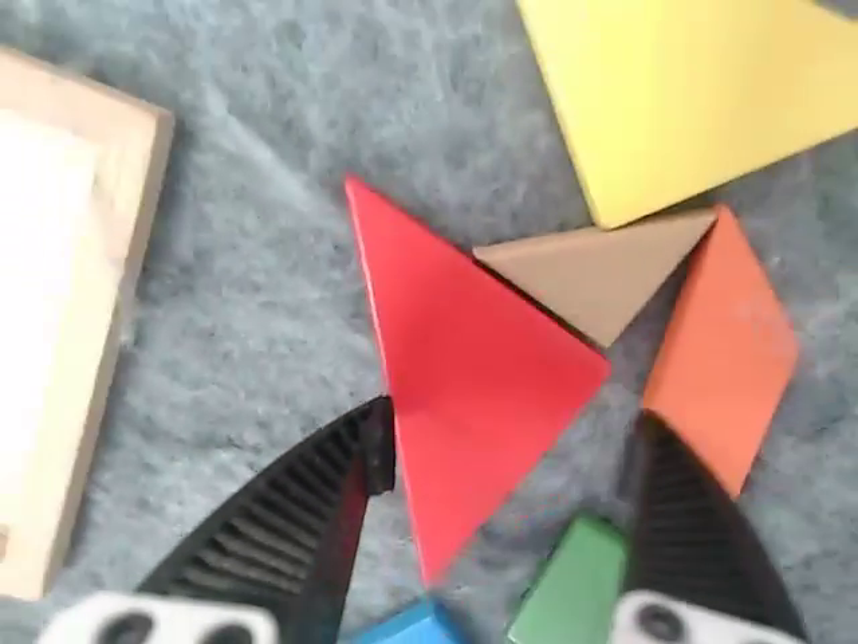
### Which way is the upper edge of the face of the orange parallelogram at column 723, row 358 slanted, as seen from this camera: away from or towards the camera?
Towards.

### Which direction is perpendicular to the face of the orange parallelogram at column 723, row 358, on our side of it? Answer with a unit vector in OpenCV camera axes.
[-0.02, 0.26, -0.97]

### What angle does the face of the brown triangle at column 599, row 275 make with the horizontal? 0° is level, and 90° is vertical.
12°.

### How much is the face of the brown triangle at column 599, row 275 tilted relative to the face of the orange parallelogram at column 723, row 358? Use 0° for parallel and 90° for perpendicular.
14°.

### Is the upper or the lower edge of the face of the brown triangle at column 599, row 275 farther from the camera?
Lower.

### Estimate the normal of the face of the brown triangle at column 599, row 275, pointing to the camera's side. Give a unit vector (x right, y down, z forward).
[-0.01, 0.48, -0.88]

